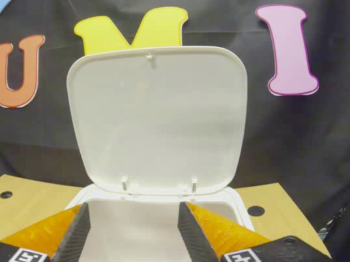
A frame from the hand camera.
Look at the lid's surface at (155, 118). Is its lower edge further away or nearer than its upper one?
Further away
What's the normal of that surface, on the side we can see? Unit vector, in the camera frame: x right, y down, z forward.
[-0.02, 0.40, -0.92]
